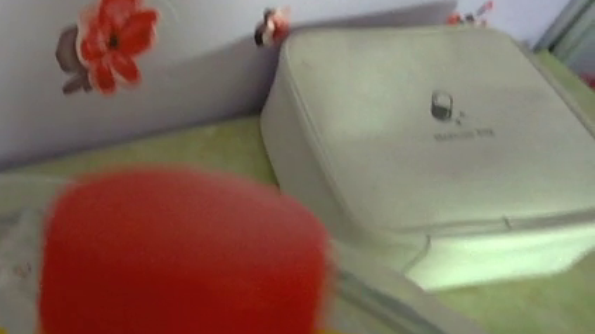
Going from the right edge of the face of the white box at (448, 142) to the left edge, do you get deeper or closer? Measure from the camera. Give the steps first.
Normal (right, down, forward): x=0.29, y=-0.59, z=-0.75
Result: Closer.
